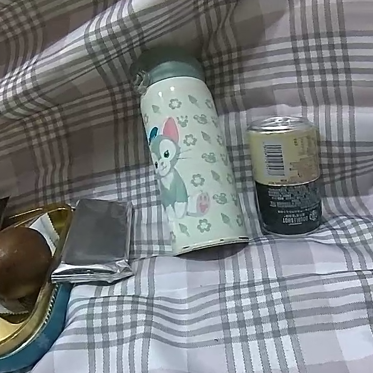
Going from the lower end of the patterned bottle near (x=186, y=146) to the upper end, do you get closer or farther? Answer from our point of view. farther
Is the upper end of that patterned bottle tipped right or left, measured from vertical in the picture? left
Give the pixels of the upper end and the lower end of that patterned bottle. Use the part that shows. (x=160, y=47) and (x=210, y=248)
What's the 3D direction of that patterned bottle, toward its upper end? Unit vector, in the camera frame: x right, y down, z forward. (-0.21, -0.94, 0.26)
